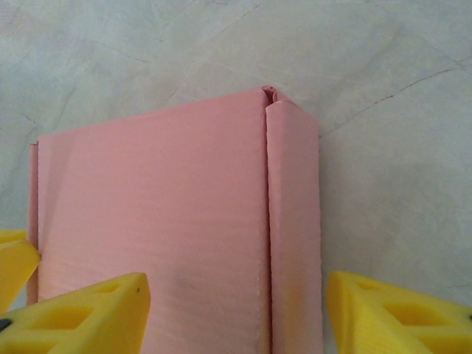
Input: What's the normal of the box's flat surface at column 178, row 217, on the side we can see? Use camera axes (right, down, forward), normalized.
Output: [-0.52, -0.05, -0.85]
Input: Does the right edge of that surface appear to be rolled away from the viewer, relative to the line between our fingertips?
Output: No
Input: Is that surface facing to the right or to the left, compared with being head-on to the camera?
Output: Left
